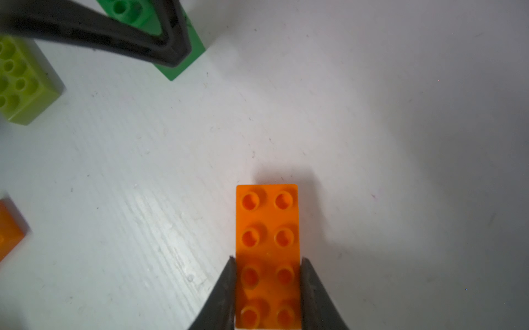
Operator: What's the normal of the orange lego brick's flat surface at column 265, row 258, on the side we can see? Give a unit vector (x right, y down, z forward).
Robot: [0.00, -0.23, -0.97]
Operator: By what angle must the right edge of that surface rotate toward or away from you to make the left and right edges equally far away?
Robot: 0 deg
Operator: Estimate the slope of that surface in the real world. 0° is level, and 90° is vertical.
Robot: 8 deg
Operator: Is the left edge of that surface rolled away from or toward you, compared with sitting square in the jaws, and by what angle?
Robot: 0 deg
